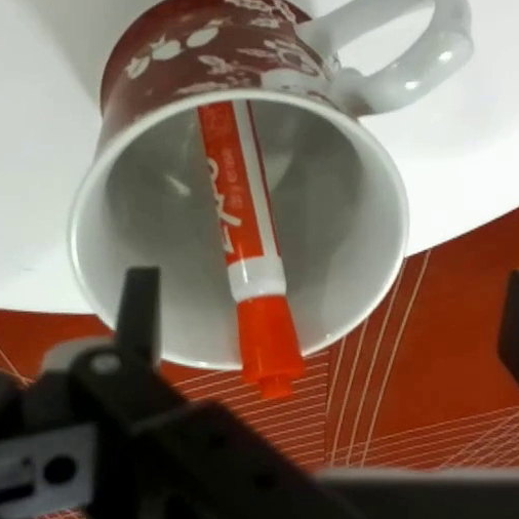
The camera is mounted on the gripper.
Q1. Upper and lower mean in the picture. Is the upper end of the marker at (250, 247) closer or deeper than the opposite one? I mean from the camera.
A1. deeper

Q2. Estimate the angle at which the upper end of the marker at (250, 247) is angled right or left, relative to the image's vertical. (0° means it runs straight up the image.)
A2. left by 11 deg

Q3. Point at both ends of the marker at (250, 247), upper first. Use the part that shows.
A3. (221, 101) and (279, 396)

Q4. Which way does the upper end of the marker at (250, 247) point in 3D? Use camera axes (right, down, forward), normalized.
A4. x=-0.19, y=-0.96, z=0.19

